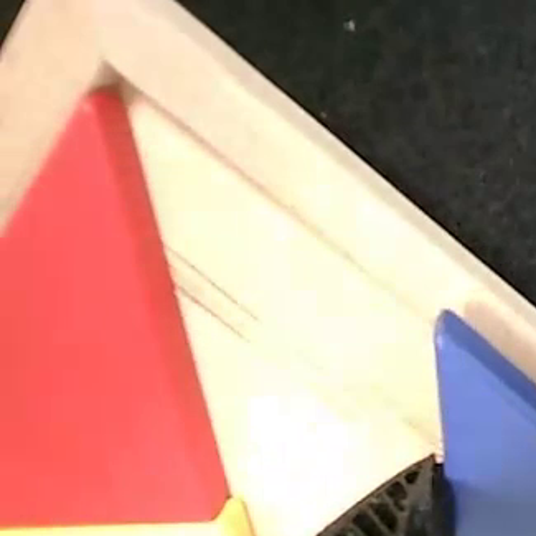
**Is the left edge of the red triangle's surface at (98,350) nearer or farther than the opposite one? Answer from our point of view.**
farther

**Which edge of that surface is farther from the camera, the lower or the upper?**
the lower edge

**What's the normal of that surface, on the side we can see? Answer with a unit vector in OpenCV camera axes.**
(-0.30, 0.35, -0.89)

